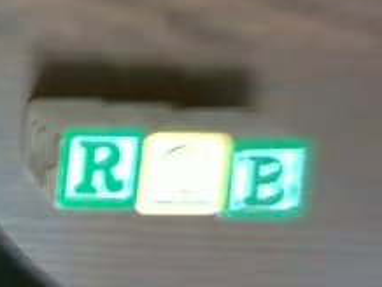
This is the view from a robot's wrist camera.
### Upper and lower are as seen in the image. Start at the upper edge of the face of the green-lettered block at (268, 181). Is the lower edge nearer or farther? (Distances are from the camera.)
Farther.

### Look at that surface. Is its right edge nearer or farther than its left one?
Farther.

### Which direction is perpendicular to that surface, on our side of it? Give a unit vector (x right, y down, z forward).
x=0.55, y=0.33, z=-0.76

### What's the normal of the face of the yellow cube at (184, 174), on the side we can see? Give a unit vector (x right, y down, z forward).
x=0.56, y=0.33, z=-0.76

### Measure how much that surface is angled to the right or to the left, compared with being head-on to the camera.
36° right.

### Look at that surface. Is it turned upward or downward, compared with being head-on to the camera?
Down.

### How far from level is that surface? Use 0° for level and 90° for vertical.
1°.

